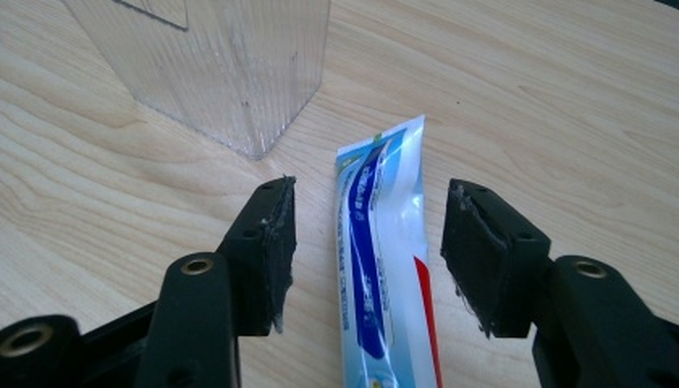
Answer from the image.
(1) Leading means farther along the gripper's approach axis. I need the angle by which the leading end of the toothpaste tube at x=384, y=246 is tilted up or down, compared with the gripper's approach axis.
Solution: 44° up
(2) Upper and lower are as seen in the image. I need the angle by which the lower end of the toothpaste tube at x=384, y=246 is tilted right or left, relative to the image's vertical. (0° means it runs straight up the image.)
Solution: 5° right
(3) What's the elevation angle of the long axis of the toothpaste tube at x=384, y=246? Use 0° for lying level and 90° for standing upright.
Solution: 1°
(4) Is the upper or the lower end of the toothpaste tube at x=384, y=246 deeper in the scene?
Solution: the upper end
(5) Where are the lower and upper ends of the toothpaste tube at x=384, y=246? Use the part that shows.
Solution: x=395, y=387 and x=373, y=120
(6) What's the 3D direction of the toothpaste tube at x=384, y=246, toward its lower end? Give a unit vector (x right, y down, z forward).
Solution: [0.02, 0.88, -0.48]
